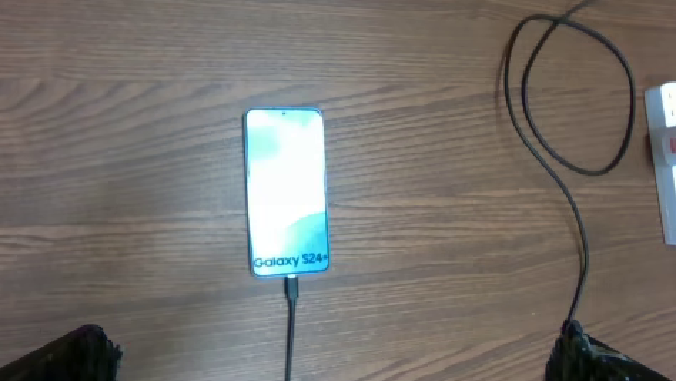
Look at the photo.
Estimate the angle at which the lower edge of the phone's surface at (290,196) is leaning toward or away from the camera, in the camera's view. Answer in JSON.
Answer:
{"direction": "toward", "degrees": 4}
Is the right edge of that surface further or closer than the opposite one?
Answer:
further
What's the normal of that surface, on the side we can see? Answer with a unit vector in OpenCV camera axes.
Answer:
(0.28, -0.08, -0.96)
